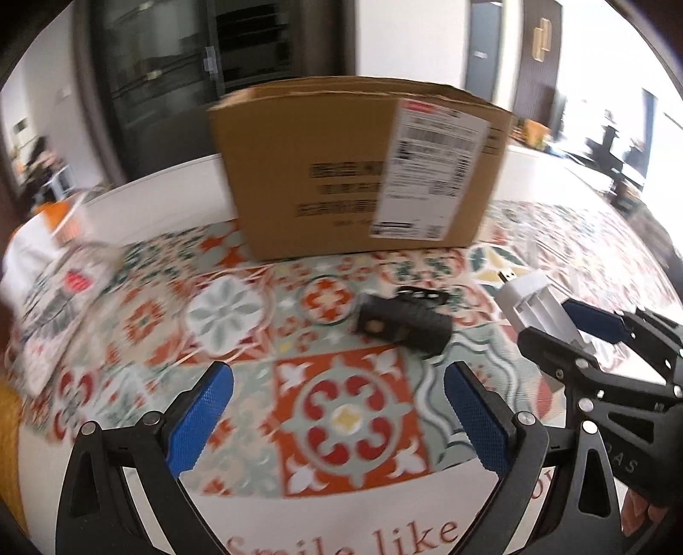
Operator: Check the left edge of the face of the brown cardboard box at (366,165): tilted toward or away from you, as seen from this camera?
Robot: toward
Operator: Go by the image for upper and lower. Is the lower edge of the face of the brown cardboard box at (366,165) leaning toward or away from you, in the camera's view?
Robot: away
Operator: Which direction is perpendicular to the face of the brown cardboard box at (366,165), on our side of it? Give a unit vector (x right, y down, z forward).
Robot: [0.09, 0.75, -0.65]
